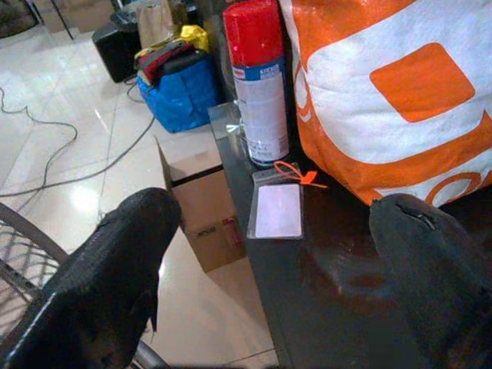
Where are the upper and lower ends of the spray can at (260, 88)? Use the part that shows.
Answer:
(251, 0) and (268, 165)
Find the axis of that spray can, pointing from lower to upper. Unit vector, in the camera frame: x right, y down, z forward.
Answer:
(-0.13, -0.74, -0.66)
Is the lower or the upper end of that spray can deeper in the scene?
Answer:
the lower end
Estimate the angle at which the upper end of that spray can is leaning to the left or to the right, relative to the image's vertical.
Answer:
to the left by 6 degrees
